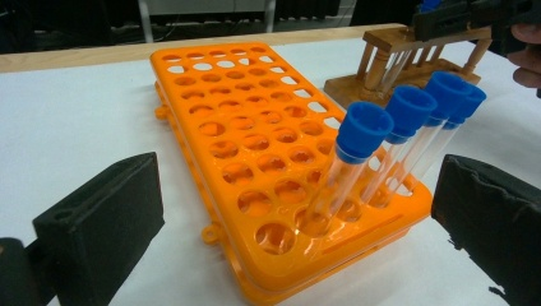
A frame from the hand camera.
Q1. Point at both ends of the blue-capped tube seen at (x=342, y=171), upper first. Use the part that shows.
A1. (x=375, y=105) and (x=309, y=236)

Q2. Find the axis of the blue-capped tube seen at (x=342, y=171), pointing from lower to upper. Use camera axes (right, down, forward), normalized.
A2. (0.10, -0.64, -0.76)

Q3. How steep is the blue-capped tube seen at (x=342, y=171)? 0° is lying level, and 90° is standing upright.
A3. 83°.

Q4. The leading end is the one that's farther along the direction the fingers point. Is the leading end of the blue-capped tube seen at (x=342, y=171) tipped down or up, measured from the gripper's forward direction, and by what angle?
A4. Down by 58°.

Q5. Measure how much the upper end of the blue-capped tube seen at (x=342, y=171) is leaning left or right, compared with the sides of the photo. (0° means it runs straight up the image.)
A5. Right by 27°.

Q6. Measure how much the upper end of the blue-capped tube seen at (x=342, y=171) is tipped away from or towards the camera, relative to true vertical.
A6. Towards the camera by 6°.

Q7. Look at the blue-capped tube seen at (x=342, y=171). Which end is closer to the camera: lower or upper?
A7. The upper end.

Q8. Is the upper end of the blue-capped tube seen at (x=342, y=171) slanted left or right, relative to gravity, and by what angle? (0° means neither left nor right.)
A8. Right by 2°.

